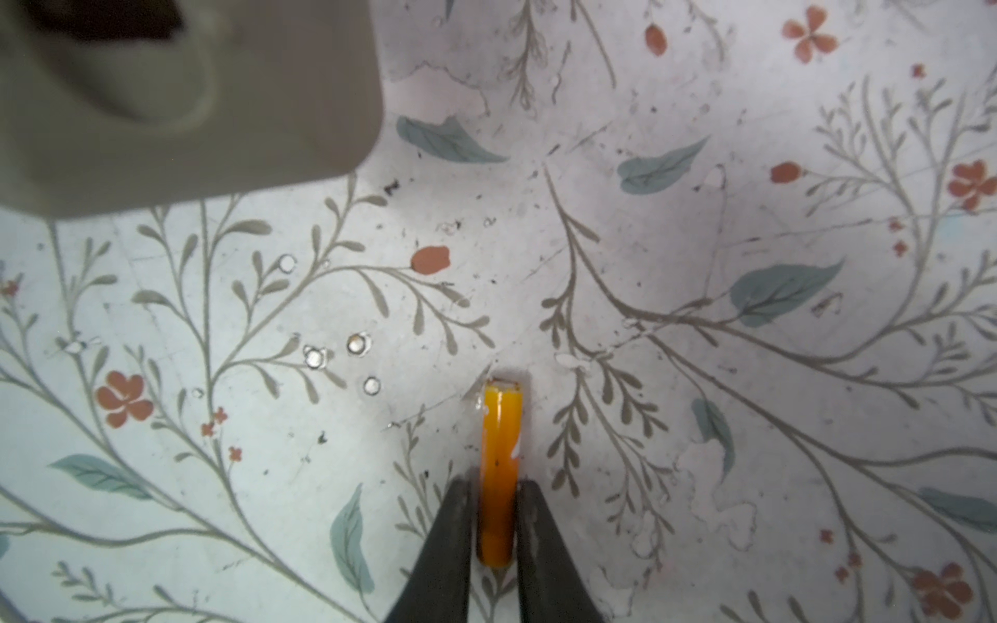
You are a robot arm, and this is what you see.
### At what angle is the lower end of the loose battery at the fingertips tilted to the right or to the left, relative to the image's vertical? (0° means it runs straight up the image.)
Left by 4 deg.

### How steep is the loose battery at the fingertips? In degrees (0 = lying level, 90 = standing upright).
4 deg.

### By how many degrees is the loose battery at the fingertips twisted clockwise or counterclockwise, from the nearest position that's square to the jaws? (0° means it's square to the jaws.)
CW by 4 deg.

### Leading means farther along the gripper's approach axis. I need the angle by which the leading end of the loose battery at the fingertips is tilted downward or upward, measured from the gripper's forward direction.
Up by 67 deg.

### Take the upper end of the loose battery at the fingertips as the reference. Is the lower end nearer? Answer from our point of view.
No.

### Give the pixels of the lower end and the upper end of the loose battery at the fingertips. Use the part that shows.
x=493, y=571 and x=505, y=381

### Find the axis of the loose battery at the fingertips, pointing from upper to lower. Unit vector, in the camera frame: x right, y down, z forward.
x=-0.07, y=0.99, z=0.09

